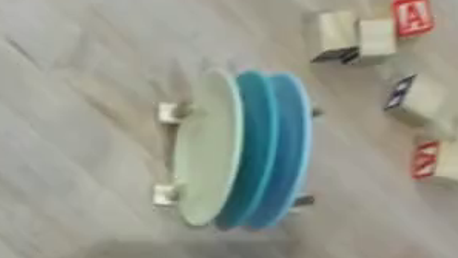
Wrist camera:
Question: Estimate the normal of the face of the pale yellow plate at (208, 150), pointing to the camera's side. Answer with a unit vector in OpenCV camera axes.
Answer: x=-0.92, y=-0.13, z=-0.37

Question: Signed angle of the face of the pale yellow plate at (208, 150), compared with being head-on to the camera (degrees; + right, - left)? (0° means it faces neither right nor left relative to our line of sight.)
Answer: -70

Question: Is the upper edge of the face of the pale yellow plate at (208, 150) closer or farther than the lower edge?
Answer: Farther.

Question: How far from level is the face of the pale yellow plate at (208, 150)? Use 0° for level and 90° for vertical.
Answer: 83 deg.

